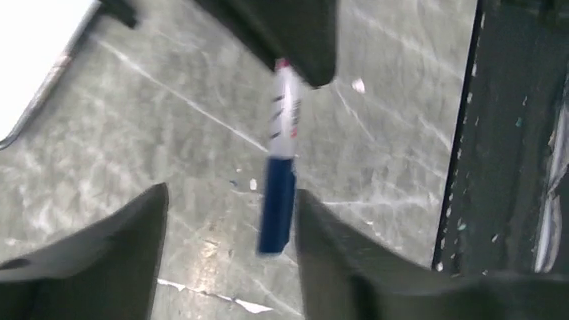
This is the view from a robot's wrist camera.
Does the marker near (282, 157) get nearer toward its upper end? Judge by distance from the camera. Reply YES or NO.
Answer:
YES
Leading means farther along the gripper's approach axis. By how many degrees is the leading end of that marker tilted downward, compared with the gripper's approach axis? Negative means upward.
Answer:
-47
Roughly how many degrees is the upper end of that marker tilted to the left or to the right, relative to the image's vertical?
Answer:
5 degrees to the right.
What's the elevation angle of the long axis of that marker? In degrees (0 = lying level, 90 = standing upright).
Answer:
13 degrees.
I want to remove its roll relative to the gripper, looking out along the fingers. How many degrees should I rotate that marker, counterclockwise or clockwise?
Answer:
Turn it 5 degrees counterclockwise.
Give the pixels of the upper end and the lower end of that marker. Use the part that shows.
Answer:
(291, 59) and (273, 254)
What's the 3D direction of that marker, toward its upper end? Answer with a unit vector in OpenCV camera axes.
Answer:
(0.09, -0.98, -0.15)
